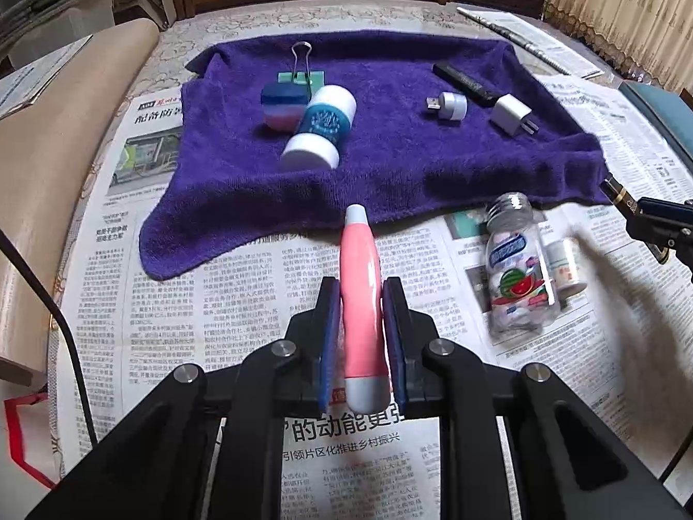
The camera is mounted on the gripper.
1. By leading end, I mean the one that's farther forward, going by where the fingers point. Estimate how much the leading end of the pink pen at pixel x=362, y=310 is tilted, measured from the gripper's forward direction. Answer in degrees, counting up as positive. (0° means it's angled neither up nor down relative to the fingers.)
38
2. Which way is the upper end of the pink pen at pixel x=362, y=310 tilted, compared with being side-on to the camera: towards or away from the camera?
Away.
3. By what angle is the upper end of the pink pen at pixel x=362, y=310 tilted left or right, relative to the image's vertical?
4 degrees left.
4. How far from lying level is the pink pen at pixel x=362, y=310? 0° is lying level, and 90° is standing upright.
0 degrees.
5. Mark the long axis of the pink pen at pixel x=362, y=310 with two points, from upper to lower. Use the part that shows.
x=354, y=204 and x=370, y=414
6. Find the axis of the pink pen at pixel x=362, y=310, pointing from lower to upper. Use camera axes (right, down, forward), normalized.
[-0.04, -0.89, 0.46]
